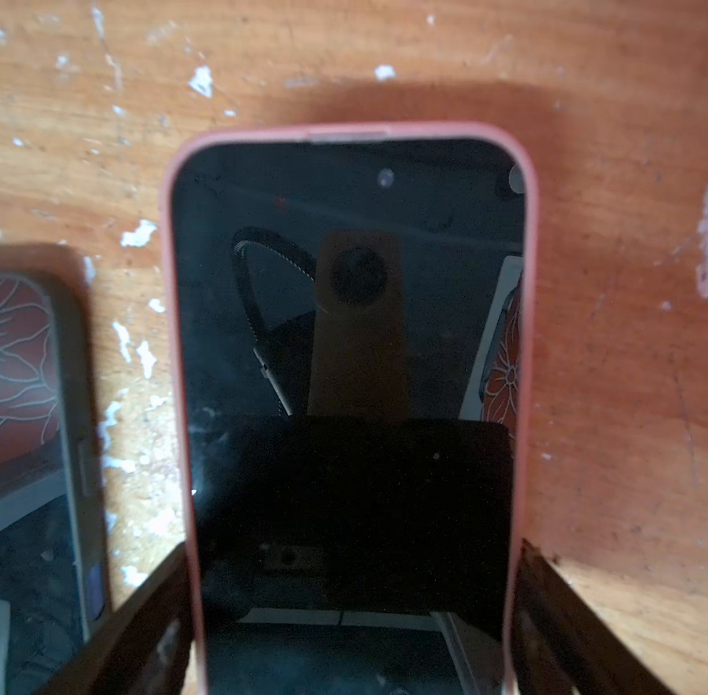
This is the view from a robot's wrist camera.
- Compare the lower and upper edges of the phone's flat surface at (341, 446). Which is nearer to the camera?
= upper
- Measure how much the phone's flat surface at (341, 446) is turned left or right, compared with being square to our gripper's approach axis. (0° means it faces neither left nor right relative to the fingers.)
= left by 3 degrees
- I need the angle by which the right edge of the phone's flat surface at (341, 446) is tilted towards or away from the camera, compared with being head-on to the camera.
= towards by 4 degrees
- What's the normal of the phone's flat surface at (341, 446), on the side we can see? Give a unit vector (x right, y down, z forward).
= (-0.04, 0.14, -0.99)
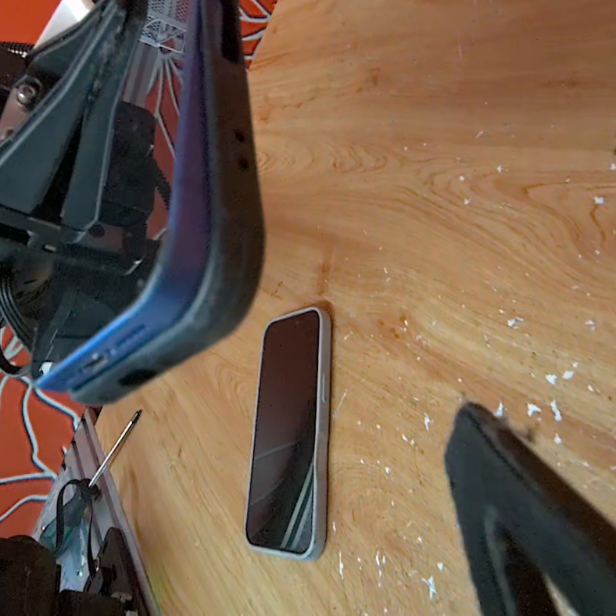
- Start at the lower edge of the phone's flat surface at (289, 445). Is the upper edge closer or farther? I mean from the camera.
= farther
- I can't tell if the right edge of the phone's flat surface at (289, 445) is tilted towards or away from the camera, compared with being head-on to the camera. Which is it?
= towards
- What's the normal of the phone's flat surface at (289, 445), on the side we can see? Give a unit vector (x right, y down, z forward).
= (-0.73, -0.29, -0.61)
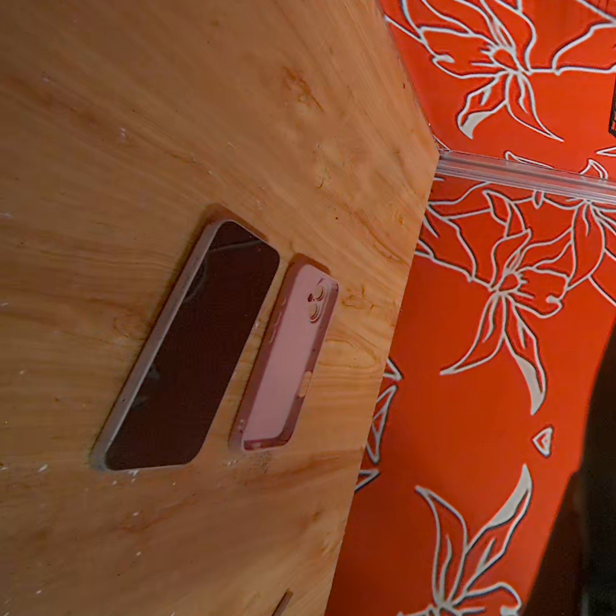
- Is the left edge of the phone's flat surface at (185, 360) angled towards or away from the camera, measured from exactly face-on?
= towards
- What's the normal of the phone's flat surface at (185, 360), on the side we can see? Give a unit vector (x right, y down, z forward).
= (0.85, 0.18, -0.50)
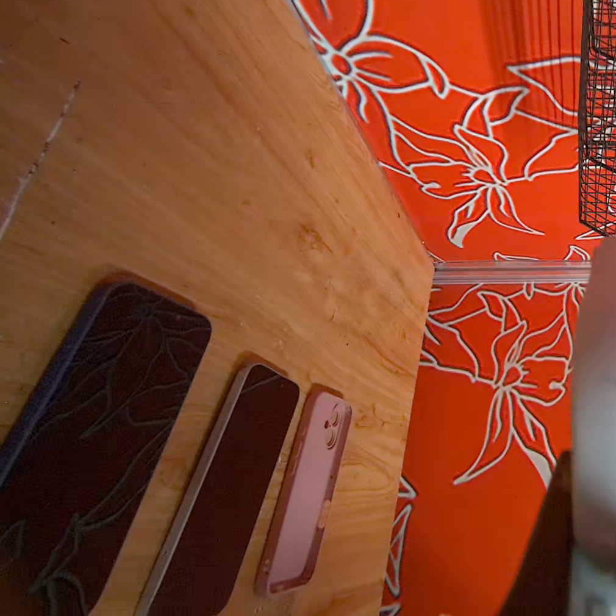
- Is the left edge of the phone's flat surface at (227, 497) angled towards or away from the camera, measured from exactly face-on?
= towards
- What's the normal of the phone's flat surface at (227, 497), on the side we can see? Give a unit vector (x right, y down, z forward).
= (0.85, 0.04, -0.53)
